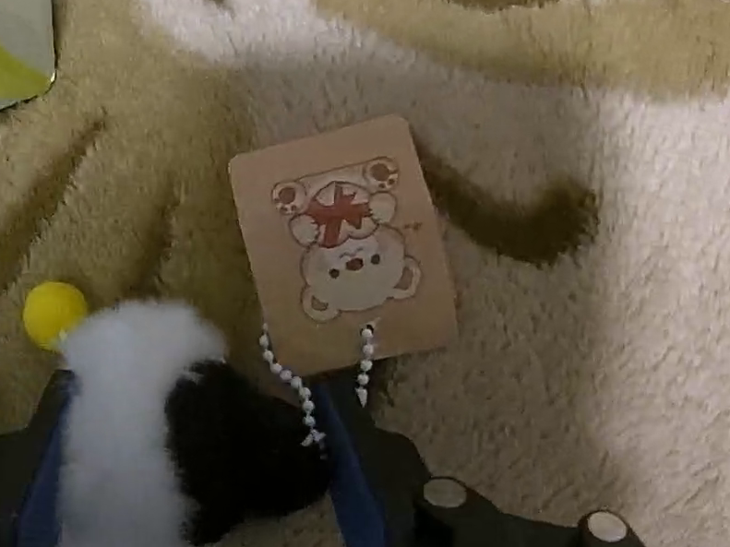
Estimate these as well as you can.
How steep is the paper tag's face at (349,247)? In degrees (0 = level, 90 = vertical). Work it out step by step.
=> Normal (right, down, forward): x=0.08, y=0.02, z=-1.00
Up: x=-0.05, y=-0.07, z=-1.00
Result: 9 degrees
